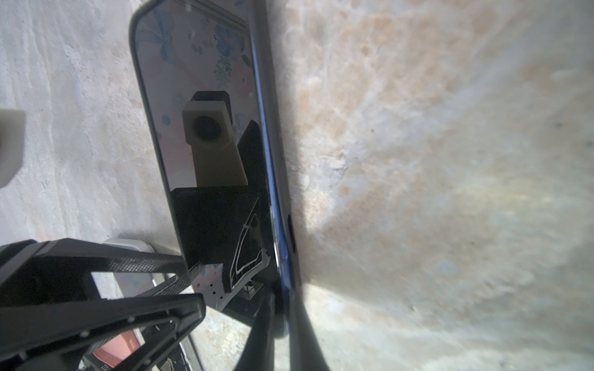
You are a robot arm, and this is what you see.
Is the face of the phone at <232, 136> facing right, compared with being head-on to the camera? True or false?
False
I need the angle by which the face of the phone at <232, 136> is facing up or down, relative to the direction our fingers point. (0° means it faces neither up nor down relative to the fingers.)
Up by 10 degrees
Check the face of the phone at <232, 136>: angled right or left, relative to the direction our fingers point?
Left
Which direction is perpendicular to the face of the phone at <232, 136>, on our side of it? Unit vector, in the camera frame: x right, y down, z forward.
(-0.31, 0.27, -0.91)
